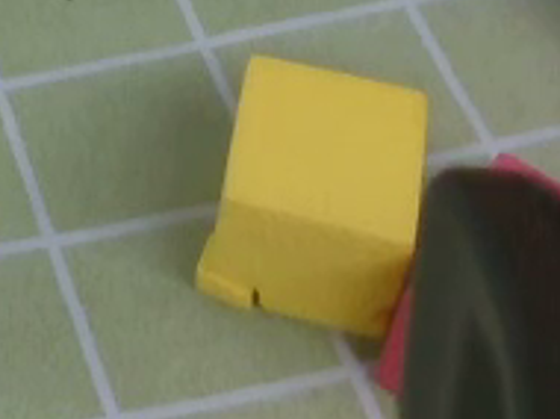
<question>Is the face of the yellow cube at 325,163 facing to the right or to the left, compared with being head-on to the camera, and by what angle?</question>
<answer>right by 11 deg</answer>
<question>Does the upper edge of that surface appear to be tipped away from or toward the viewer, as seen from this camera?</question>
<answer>away</answer>
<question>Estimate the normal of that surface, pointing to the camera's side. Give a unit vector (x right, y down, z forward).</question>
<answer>x=0.15, y=-0.50, z=-0.85</answer>
